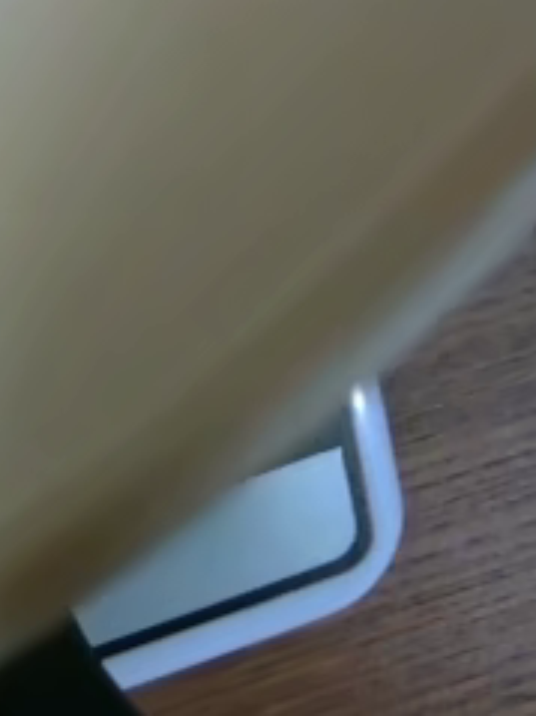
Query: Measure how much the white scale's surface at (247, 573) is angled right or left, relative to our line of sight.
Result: 27° right
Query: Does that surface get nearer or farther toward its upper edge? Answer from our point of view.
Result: nearer
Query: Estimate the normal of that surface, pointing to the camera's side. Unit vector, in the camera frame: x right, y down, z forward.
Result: [0.44, 0.30, -0.85]
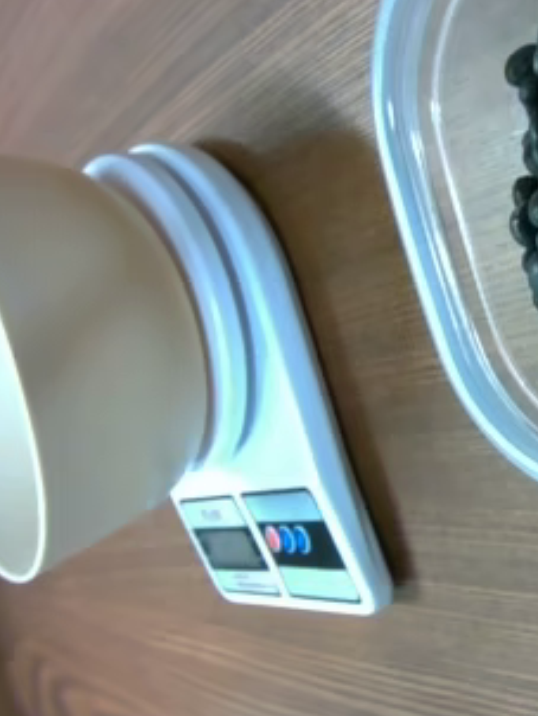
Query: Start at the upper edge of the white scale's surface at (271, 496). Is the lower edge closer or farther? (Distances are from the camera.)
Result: farther
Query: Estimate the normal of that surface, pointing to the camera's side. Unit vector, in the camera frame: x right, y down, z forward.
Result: [-0.83, 0.33, -0.44]
